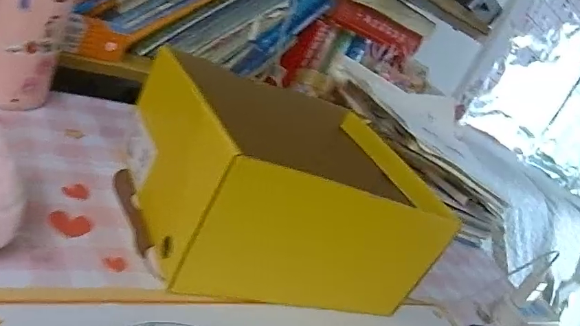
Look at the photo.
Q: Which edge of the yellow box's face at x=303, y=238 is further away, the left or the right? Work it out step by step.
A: Normal (right, down, forward): [0.39, 0.53, -0.75]
Result: Right.
